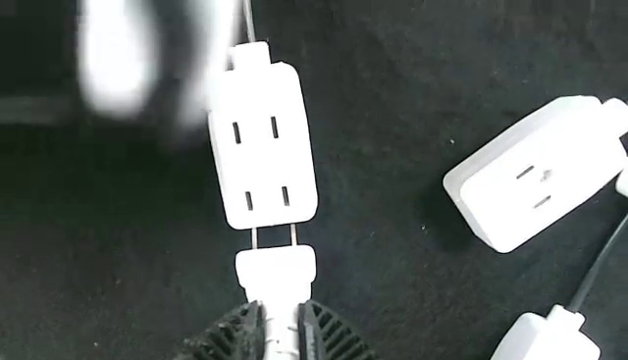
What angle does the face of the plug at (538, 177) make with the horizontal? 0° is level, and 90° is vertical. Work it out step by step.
Normal (right, down, forward): (0.04, 0.31, -0.95)
Up: (0.02, 0.34, -0.94)
Result: 3°.
